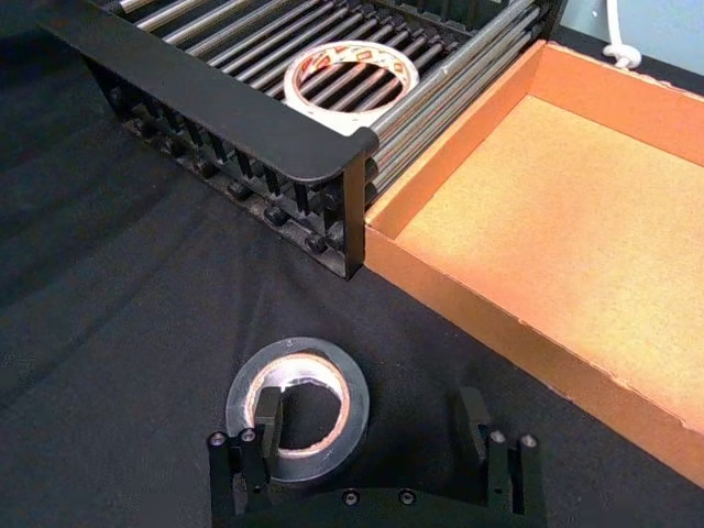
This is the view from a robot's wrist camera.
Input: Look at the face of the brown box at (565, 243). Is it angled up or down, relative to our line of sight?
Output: Up.
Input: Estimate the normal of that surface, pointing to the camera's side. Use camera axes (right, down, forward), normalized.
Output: (-0.04, -0.55, -0.83)
